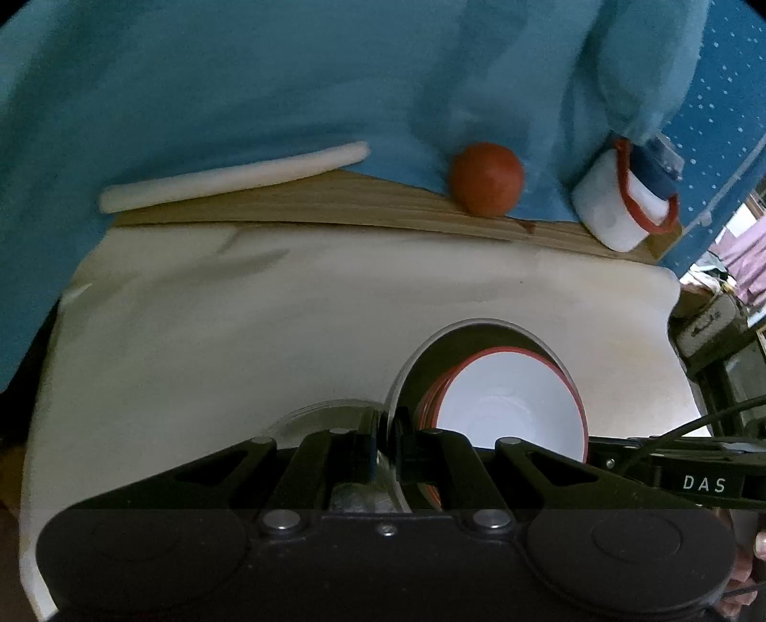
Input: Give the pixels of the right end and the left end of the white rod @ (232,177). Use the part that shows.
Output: (370,159) and (100,211)
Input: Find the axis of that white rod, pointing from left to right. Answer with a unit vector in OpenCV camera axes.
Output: (0.84, -0.27, 0.48)
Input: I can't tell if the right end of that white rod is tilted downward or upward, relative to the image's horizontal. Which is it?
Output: upward
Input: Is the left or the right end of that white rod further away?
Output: the right end
